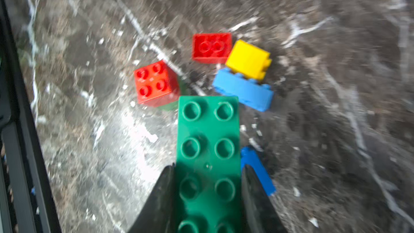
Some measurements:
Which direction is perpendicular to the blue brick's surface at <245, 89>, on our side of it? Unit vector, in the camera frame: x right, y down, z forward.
(-0.15, -0.05, -0.99)
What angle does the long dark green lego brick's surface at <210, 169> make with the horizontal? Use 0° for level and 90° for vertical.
8°.
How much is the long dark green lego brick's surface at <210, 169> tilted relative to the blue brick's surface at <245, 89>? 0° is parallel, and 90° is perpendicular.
10°.
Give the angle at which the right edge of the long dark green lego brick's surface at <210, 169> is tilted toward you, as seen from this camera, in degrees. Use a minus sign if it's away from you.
-1
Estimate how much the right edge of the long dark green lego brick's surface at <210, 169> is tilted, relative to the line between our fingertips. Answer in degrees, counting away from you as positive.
0
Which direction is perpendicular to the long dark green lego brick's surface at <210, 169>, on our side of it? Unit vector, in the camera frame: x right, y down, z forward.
(0.00, -0.10, -0.99)
